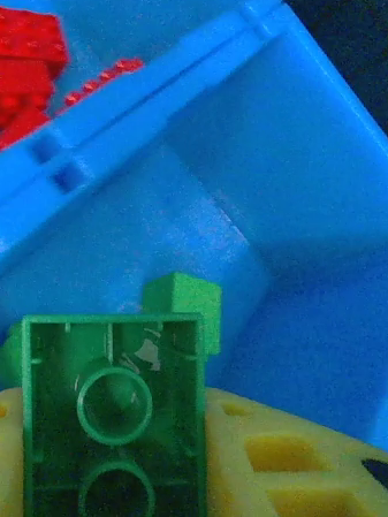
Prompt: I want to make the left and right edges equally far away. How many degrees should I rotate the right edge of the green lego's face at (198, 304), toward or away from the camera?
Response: Turn it toward the camera by 38°

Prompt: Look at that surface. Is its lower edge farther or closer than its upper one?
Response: Closer

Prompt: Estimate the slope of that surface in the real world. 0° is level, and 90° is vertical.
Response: 2°

